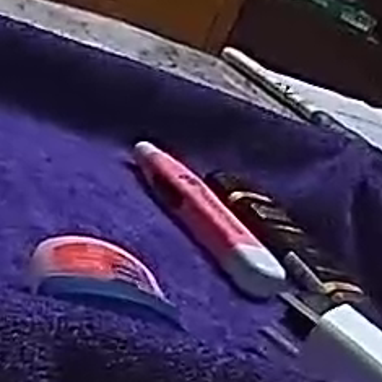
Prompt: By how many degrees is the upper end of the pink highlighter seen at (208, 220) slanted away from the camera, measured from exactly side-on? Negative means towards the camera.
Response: 44

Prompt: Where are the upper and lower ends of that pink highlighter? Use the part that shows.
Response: (134, 146) and (278, 296)

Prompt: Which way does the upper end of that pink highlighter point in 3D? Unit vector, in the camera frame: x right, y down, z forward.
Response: [-0.49, -0.50, 0.71]

